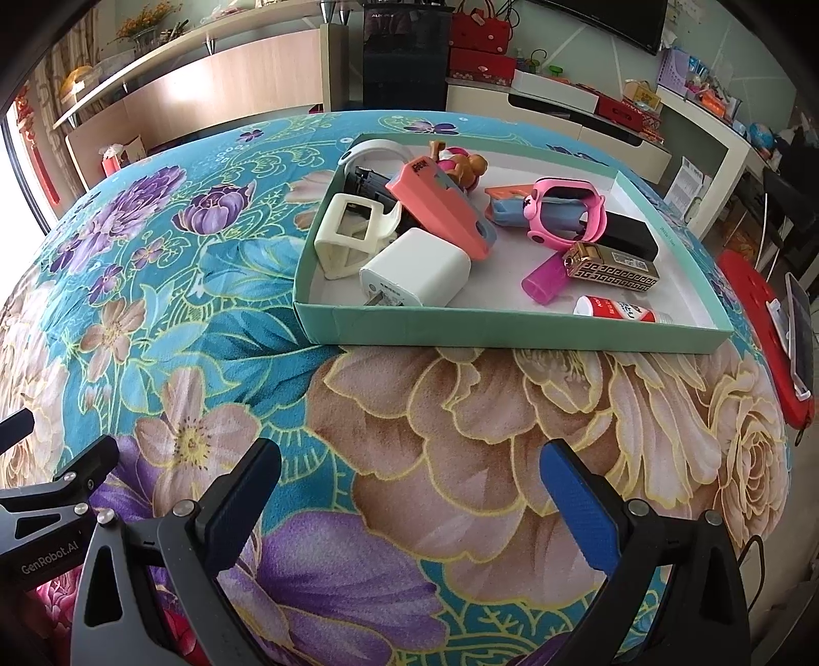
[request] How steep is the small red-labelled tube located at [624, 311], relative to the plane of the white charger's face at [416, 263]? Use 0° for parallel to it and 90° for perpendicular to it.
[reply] 1 deg
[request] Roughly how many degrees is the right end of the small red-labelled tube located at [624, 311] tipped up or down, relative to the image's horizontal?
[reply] down by 10 deg
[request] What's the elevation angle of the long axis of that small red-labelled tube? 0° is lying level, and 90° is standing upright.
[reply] 0 deg
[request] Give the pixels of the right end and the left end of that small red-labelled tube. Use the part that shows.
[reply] [672, 320] and [574, 303]
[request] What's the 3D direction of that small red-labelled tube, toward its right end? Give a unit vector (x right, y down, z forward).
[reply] [1.00, 0.06, 0.00]
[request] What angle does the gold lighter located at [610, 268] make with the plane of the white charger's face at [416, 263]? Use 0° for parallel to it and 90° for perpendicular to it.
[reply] 6 deg
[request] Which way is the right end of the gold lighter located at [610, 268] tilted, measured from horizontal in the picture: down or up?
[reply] down
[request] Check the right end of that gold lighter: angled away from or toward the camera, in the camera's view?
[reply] away from the camera
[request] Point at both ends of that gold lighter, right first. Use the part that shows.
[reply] [658, 281] and [562, 257]
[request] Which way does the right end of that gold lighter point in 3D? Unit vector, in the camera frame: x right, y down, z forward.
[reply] [0.99, 0.04, 0.12]
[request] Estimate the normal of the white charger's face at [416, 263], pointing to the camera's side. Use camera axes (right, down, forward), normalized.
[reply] [0.02, -0.55, -0.83]
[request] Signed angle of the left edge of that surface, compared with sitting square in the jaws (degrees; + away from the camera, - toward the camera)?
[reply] -1
